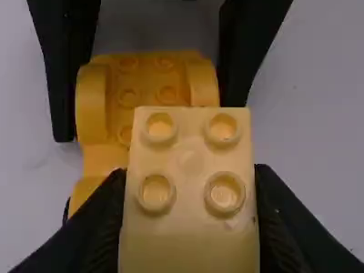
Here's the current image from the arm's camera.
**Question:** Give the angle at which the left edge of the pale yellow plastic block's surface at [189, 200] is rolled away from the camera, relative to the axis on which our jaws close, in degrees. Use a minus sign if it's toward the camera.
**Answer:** 2

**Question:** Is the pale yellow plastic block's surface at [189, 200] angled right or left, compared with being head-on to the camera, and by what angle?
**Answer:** 3° left

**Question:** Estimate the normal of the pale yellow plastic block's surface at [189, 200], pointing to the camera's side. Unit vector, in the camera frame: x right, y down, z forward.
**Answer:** x=-0.06, y=-0.27, z=-0.96

